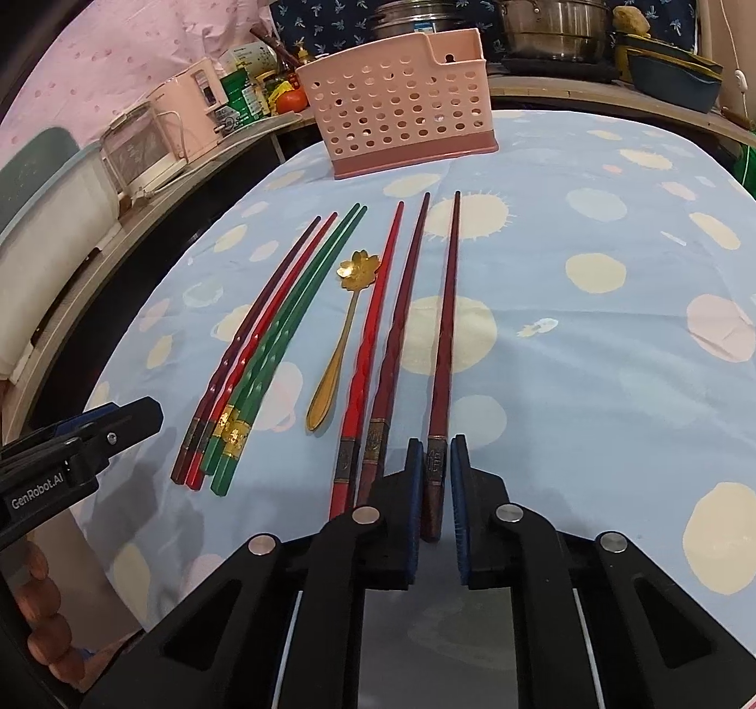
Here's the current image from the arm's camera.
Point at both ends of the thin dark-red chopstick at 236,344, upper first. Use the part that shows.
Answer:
319,216 and 175,483
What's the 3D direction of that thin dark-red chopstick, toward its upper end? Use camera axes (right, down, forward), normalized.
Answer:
x=0.25, y=-0.80, z=0.55
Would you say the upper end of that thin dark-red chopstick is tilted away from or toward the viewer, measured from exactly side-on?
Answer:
away
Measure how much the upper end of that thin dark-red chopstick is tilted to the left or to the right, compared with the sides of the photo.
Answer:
28° right
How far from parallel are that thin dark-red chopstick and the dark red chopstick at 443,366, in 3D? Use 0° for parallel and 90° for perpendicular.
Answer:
4°
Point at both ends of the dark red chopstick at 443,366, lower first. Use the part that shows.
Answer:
428,541 and 457,191
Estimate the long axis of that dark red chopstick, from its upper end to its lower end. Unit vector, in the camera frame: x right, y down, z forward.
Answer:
x=-0.18, y=0.79, z=-0.58
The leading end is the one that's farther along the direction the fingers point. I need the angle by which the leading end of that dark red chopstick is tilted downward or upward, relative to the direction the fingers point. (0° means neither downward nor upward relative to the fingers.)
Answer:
40° up
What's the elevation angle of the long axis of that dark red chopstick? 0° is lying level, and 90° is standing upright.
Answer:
1°
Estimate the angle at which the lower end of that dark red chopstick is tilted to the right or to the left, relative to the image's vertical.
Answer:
5° left
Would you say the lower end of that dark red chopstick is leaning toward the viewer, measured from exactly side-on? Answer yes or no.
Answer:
yes
